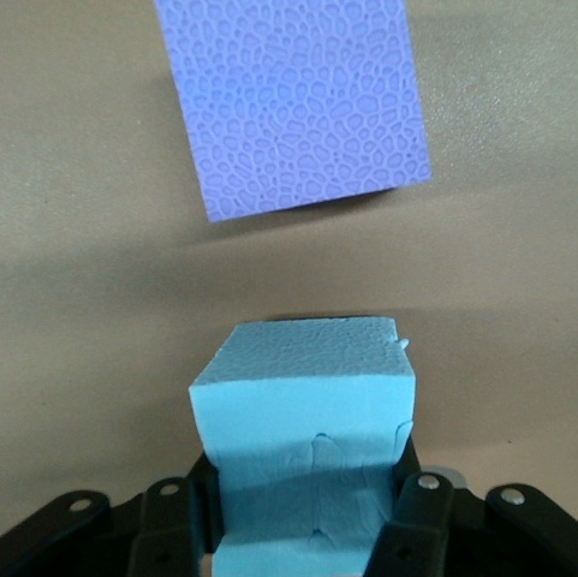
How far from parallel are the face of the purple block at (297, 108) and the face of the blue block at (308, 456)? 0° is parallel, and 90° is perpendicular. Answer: 2°.
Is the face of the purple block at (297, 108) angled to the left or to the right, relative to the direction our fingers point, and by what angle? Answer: Right by 1°.
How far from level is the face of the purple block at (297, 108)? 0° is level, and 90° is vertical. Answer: 1°.
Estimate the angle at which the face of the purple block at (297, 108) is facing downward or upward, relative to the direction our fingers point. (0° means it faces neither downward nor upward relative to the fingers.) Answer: Down by 5°.
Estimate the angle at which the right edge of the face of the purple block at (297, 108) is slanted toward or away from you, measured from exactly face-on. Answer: Toward by 5°.
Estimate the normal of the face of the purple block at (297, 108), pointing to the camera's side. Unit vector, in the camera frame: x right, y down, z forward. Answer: [-0.10, 0.20, -0.98]
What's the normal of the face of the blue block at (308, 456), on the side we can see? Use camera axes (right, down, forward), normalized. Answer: [-0.09, 0.24, -0.97]
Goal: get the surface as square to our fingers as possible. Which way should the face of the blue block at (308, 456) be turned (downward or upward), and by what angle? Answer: Turn it up by 7°.
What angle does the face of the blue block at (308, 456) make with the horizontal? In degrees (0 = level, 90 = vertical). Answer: 3°.
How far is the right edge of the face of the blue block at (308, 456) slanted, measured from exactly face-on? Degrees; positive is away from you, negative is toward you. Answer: -3
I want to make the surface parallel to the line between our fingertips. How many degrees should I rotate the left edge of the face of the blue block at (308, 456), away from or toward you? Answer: Turn it away from me by 1°.
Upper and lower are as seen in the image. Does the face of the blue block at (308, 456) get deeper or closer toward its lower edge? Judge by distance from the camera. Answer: Deeper.
